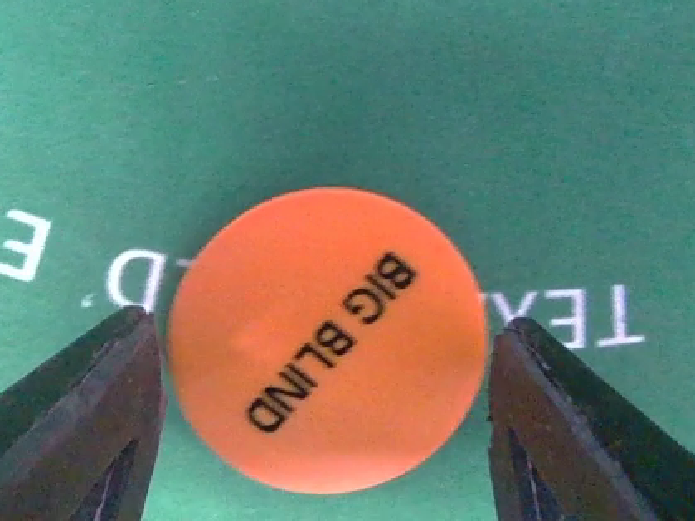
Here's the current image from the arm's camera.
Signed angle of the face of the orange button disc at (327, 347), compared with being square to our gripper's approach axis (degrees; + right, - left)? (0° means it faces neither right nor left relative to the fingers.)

3

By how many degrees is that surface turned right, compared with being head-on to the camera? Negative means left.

2

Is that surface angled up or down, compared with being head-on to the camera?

Down

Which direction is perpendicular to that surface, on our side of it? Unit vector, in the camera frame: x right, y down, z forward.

x=0.06, y=0.28, z=-0.96

